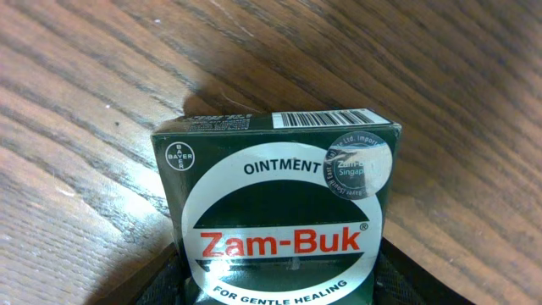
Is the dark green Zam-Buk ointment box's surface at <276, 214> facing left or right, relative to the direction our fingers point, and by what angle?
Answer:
1° right
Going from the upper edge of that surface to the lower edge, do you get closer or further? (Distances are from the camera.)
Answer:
further
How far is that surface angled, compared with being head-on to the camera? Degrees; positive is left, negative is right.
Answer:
-2
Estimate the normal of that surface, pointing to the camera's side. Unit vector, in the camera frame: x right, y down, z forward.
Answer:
(0.01, 0.30, -0.95)
